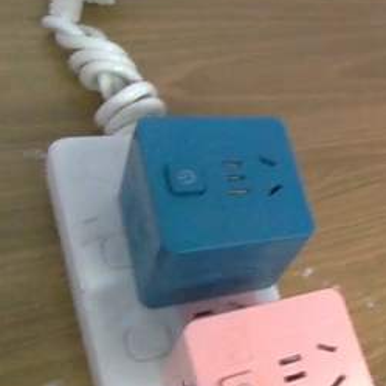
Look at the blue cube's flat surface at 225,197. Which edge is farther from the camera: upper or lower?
The upper edge
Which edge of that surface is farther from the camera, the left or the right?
The right edge
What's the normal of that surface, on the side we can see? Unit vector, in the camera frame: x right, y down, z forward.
[0.18, -0.48, -0.86]
